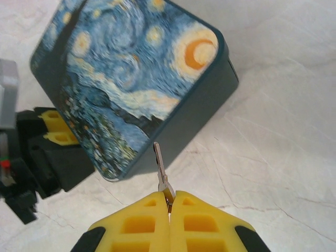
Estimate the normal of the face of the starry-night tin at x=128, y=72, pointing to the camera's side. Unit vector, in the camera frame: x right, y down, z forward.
x=-0.45, y=-0.11, z=-0.89
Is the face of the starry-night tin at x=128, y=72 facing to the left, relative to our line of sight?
Yes
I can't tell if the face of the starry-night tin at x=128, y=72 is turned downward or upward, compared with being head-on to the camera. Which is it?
Up
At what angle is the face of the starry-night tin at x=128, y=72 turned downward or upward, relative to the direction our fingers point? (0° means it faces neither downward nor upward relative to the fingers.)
Up by 33 deg
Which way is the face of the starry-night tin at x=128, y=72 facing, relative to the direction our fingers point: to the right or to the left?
Left
